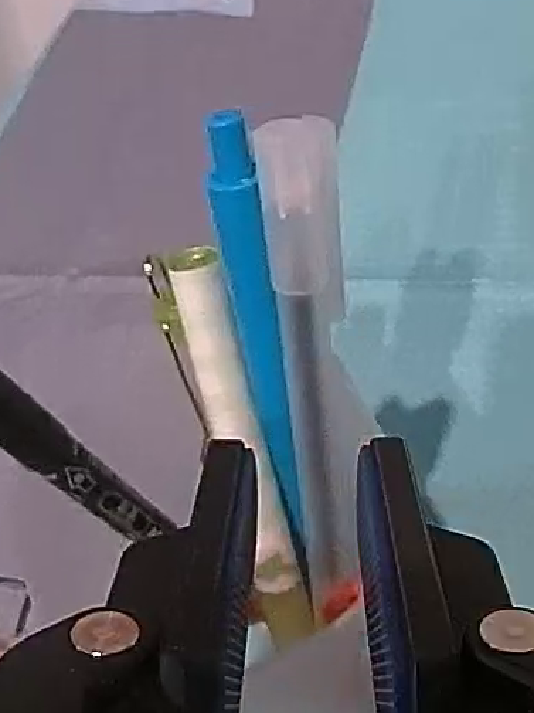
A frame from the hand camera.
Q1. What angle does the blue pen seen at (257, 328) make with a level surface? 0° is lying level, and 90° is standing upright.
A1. 61°

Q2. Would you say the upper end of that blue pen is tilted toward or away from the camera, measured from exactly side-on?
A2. toward

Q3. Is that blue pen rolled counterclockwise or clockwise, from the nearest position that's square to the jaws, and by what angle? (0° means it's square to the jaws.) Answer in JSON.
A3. {"direction": "counterclockwise", "degrees": 8}

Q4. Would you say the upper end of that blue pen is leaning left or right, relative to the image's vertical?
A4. left

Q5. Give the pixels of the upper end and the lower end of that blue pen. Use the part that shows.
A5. (218, 112) and (299, 544)

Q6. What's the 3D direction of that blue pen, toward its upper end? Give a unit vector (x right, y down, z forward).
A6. x=-0.16, y=-0.85, z=-0.50

